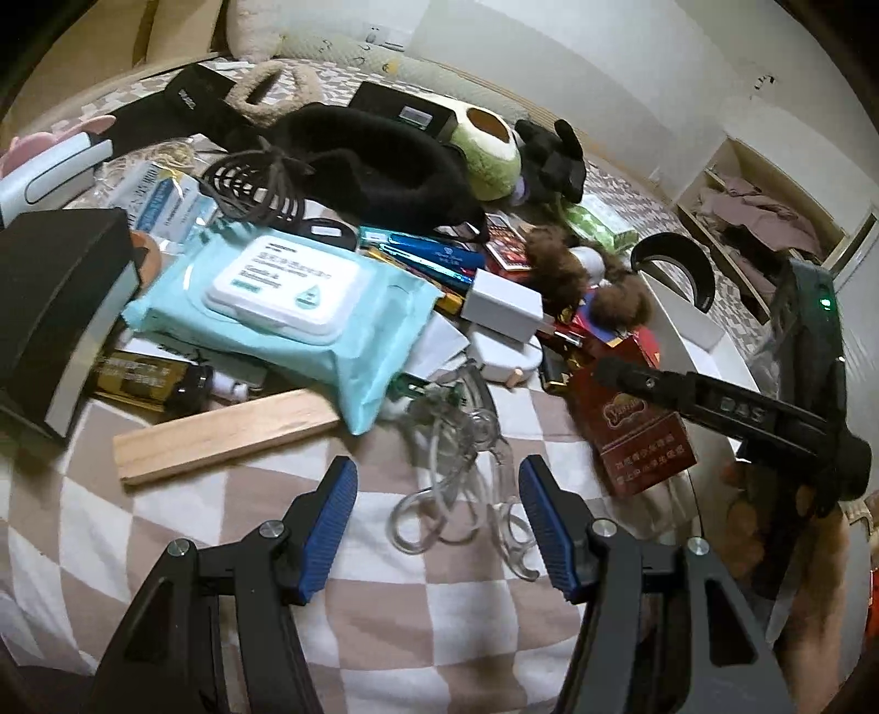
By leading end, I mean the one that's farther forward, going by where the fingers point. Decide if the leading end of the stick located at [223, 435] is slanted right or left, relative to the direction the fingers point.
Right
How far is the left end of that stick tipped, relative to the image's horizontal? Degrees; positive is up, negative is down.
-16
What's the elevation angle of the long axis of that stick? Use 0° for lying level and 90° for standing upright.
4°
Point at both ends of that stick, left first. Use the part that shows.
[115, 465] and [335, 403]
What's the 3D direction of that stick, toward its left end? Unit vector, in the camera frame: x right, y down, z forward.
[-0.75, 0.18, -0.63]
